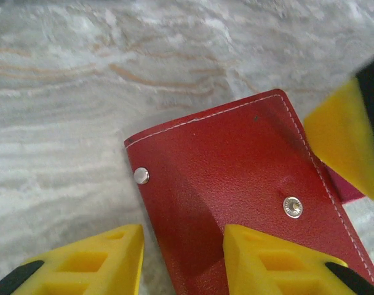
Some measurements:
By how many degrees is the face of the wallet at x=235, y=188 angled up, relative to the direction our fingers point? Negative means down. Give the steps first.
Normal (right, down, forward): [0.19, -0.23, -0.95]
Fingers: [-0.01, -0.43, 0.90]
Result: 39

